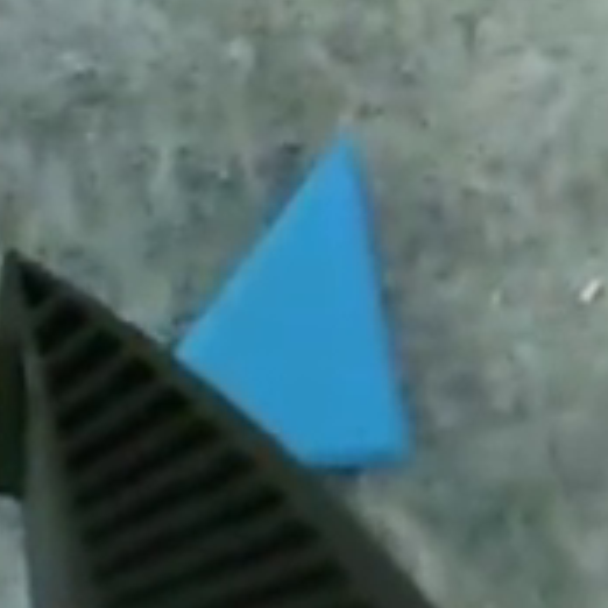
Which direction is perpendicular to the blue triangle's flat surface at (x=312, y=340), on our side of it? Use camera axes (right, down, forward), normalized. [0.15, -0.17, -0.97]
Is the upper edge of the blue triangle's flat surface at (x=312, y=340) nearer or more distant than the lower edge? More distant.
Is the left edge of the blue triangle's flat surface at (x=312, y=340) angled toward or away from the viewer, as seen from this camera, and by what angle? Toward by 9 deg.
